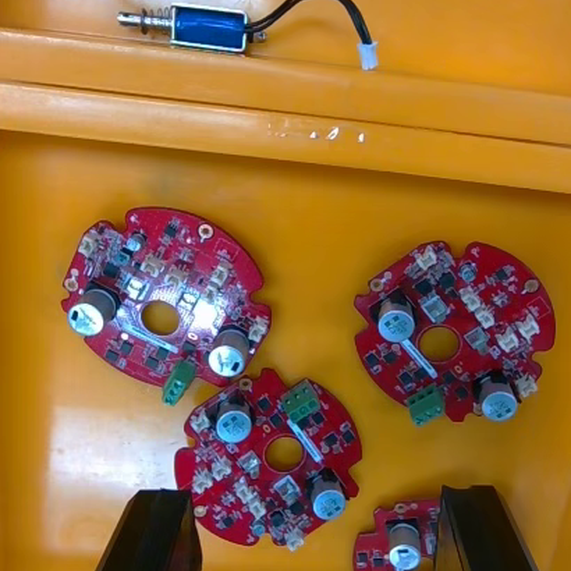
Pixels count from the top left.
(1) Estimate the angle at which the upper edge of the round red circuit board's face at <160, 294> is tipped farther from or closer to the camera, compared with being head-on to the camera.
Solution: closer by 28°
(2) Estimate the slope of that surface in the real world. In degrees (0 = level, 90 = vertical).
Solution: 8°
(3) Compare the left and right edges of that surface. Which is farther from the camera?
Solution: left
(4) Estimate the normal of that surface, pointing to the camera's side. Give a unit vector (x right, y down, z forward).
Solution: (-0.09, 0.43, -0.90)
